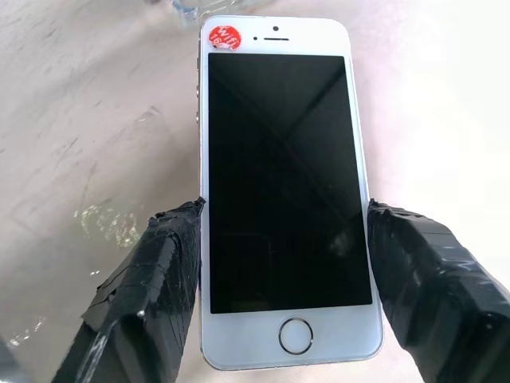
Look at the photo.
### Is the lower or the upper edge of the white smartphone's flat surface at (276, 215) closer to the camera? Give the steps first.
Normal (right, down, forward): [0.05, -0.26, -0.96]
Result: the lower edge

